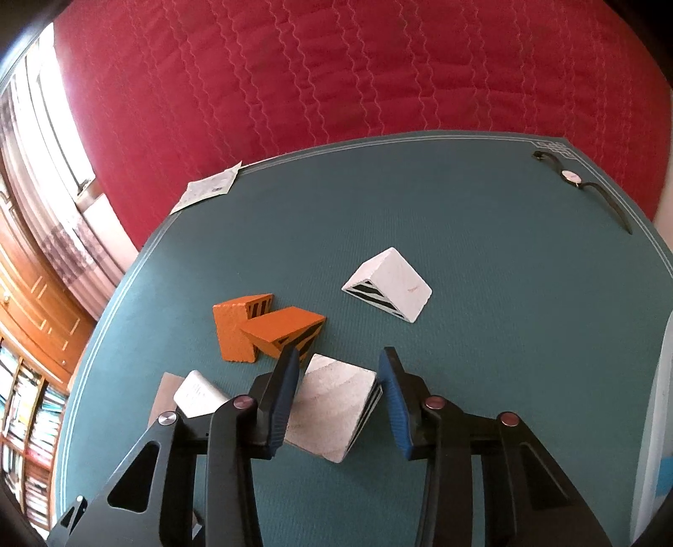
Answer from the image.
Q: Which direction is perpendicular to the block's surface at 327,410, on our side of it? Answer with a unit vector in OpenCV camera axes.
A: [-0.24, -0.61, -0.76]
